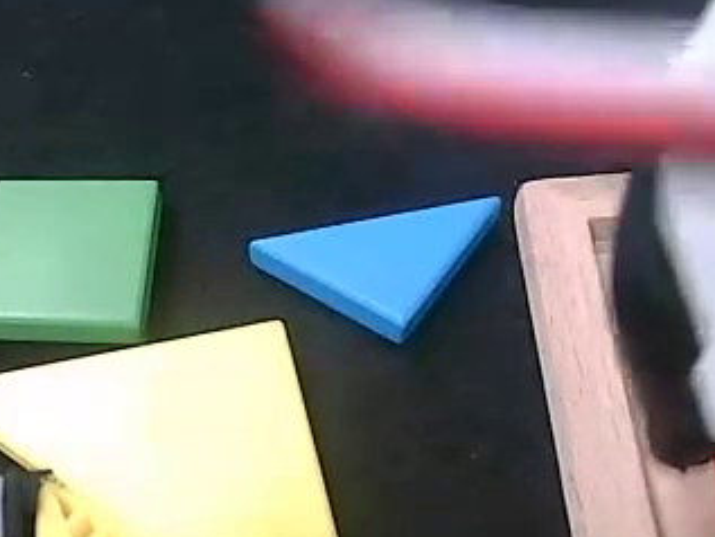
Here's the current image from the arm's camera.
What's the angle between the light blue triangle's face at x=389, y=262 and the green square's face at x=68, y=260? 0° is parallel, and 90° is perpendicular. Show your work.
Normal (right, down, forward): (0.03, -0.60, -0.80)
Other normal: (0.04, -0.54, -0.84)
Result: 4°
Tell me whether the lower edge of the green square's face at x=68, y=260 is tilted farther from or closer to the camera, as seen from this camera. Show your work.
Normal (right, down, forward): (0.04, -0.54, -0.84)
Result: closer
